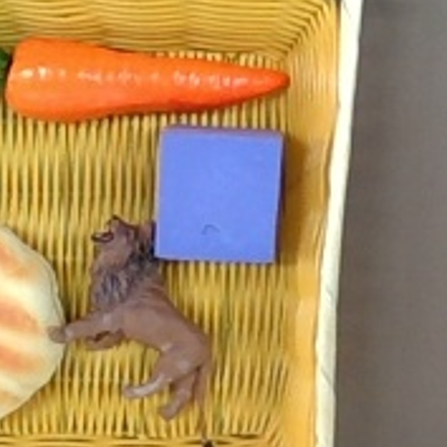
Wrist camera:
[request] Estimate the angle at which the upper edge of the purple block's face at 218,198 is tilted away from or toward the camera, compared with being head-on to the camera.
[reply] Toward the camera by 4 degrees.
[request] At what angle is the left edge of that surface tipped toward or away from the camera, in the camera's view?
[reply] Away from the camera by 6 degrees.
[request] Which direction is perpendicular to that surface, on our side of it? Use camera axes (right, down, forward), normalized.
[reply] (-0.09, 0.10, -0.99)
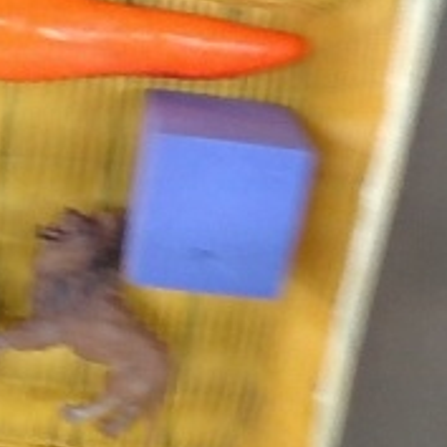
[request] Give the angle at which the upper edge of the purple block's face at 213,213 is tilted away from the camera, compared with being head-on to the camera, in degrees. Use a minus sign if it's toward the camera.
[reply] -20
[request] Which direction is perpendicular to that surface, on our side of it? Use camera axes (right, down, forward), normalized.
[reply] (0.05, 0.35, -0.93)
